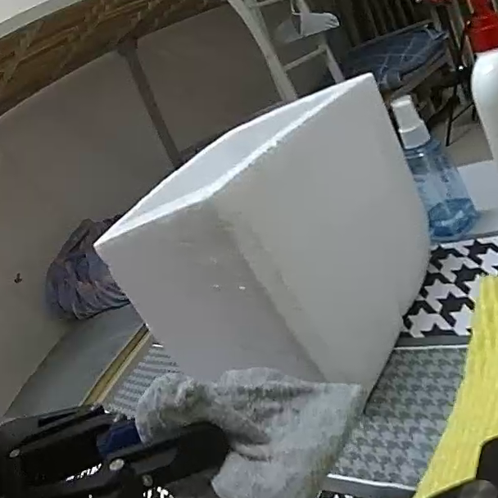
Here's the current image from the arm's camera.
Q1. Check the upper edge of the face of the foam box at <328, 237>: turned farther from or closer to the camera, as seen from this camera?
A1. farther from the camera

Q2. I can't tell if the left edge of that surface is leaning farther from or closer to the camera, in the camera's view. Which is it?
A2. closer to the camera

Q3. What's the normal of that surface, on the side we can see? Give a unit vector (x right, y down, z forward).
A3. [0.64, -0.11, -0.76]

